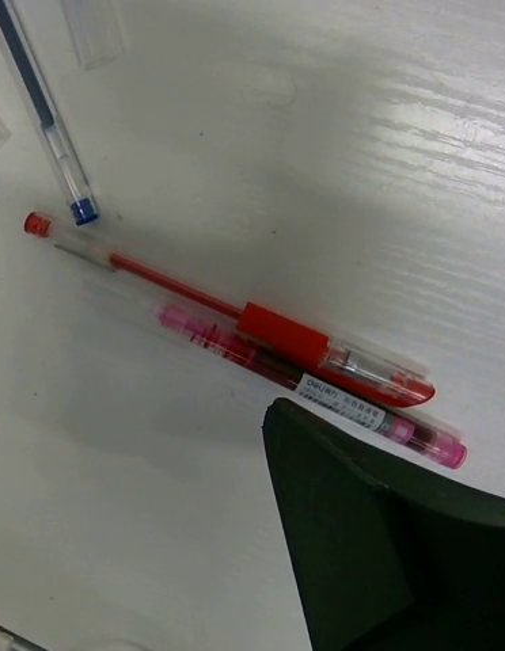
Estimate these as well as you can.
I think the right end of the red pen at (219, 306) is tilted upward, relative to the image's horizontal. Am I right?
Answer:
Nope
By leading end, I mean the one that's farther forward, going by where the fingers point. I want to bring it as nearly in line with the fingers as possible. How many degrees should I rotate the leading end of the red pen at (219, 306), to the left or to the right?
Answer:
Turn it 62° to the right
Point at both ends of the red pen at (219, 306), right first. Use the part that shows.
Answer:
(428, 403) and (27, 218)
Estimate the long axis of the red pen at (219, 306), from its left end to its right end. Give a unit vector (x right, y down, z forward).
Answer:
x=0.90, y=0.43, z=0.00
